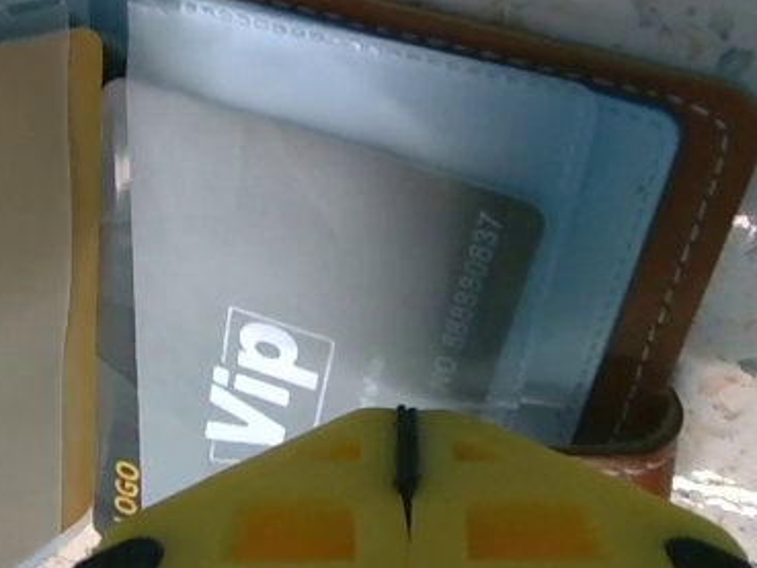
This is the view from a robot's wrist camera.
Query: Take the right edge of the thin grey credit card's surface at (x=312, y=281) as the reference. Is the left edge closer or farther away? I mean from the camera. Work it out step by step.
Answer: Normal (right, down, forward): [-0.29, 0.48, -0.83]
Result: Farther away.
